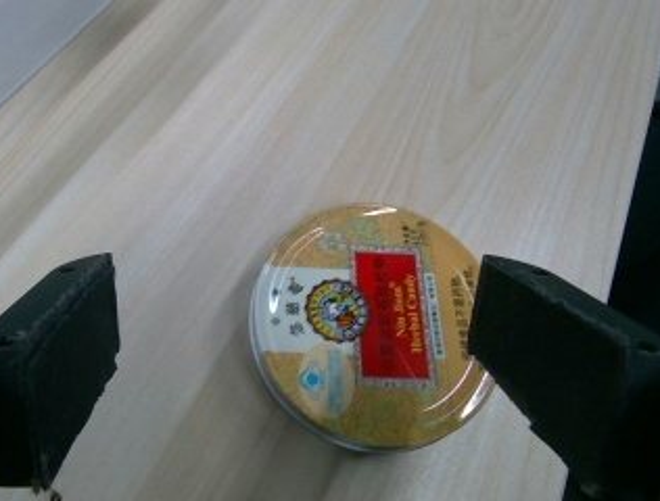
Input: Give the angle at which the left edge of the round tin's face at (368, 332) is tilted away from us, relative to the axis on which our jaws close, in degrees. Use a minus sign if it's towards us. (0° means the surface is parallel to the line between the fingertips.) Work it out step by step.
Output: Normal (right, down, forward): x=0.18, y=-0.42, z=-0.89
Line between the fingertips: x=0.99, y=0.00, z=0.16
Result: -2
